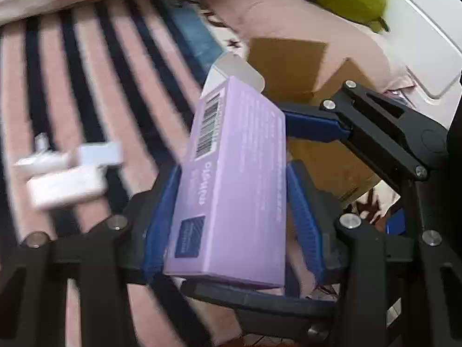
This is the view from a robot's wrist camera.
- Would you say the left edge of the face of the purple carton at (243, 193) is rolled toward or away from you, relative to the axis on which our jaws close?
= Toward me
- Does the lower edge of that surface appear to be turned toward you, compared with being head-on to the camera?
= Yes
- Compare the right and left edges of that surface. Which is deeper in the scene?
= The right edge
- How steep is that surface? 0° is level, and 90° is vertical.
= 11 deg
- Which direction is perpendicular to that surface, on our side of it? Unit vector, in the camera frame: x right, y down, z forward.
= x=0.56, y=-0.38, z=-0.74
